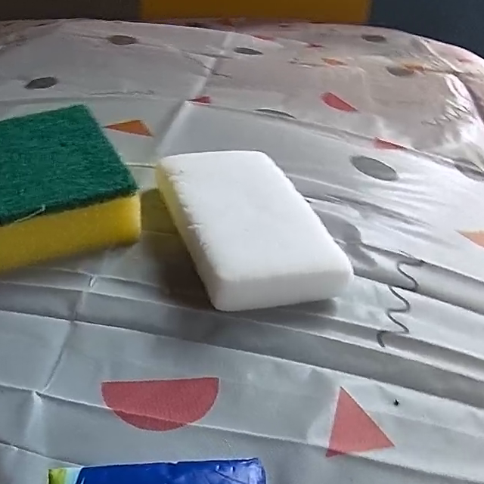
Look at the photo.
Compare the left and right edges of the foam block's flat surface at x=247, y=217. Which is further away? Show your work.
Normal (right, down, forward): [0.12, -0.77, -0.62]
Result: The right edge
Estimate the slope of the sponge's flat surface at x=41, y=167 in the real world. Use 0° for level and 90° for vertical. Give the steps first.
Normal (right, down, forward): [0.17, -0.77, -0.62]
Up: [0.14, -0.79, -0.60]
Result: 2 degrees
